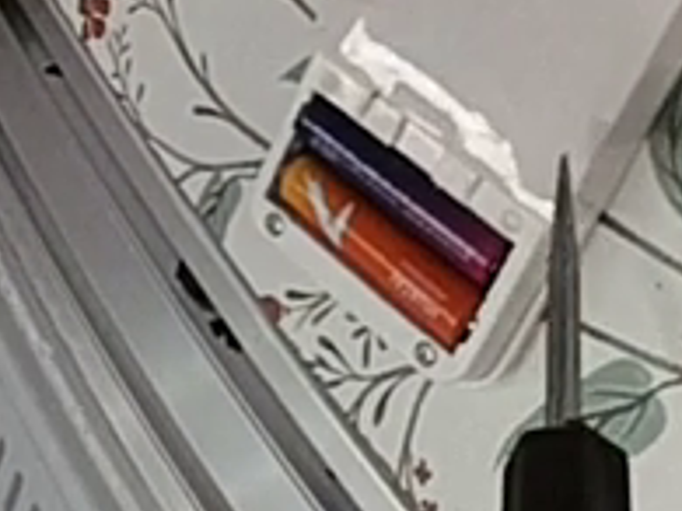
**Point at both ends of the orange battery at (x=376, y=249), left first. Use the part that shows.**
(x=282, y=169) and (x=471, y=327)

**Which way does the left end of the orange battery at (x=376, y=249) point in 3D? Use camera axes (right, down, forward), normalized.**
(-0.67, -0.57, 0.48)

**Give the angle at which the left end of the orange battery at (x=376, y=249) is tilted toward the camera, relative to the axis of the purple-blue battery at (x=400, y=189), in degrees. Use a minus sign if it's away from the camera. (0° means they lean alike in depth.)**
0

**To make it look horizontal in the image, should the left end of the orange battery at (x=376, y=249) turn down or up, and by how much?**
turn it down by 40°

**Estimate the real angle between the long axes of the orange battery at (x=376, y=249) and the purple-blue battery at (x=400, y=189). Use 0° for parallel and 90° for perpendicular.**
1°

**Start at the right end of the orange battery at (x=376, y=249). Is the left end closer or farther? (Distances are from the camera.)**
farther

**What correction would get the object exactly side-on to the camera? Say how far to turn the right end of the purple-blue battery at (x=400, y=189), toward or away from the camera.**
turn it away from the camera by 28°

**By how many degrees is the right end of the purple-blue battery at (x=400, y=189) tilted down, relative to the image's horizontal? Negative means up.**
38

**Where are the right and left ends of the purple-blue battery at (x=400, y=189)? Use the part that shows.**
(x=501, y=267) and (x=300, y=111)

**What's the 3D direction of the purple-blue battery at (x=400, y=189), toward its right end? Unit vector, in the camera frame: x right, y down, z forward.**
(0.68, 0.56, -0.47)

